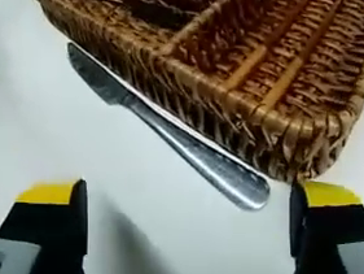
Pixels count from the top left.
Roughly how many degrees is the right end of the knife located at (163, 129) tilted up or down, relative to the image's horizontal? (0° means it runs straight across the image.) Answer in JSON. {"direction": "down", "degrees": 37}
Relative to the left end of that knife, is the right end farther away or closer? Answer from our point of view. closer
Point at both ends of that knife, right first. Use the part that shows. (267, 201) and (64, 48)
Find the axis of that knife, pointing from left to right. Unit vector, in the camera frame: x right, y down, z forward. (0.70, 0.51, -0.49)
